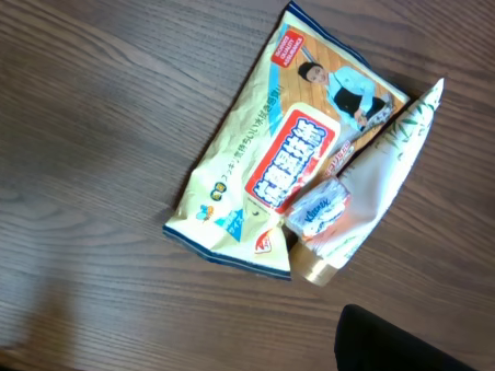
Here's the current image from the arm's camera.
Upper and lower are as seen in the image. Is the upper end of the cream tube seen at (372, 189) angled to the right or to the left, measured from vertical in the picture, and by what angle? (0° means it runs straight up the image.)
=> to the right by 31 deg
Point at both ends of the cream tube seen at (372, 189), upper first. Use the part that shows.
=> (440, 78) and (314, 284)
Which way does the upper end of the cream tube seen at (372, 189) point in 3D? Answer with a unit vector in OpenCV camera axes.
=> (0.48, -0.88, 0.03)
